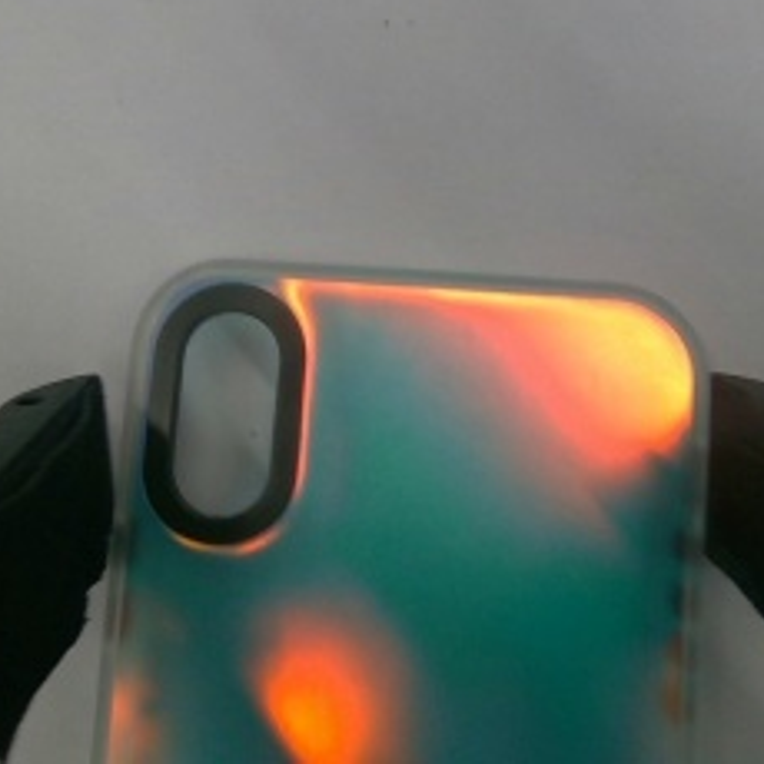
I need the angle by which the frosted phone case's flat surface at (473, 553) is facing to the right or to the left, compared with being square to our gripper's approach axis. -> Left by 2 degrees
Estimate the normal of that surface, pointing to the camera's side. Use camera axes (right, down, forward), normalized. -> (0.04, -0.06, -1.00)
